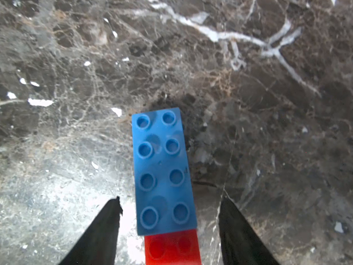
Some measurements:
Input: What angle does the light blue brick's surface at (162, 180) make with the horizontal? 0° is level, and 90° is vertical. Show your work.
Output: Normal (right, down, forward): (0.02, -0.24, -0.97)
Up: (0.04, 0.11, -0.99)
Result: 20°
